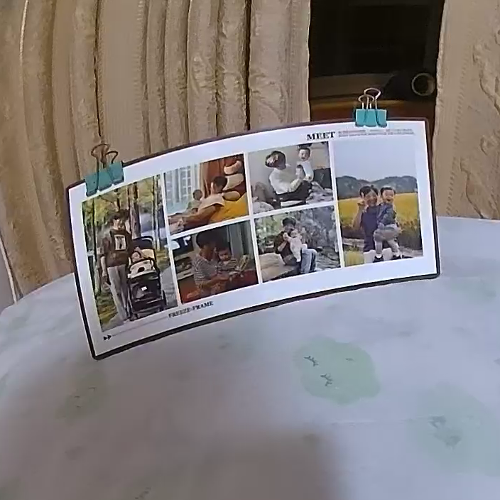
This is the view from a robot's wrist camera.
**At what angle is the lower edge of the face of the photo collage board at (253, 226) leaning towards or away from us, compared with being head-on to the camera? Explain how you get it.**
Normal (right, down, forward): [0.01, -0.04, -1.00]
Result: 5° towards

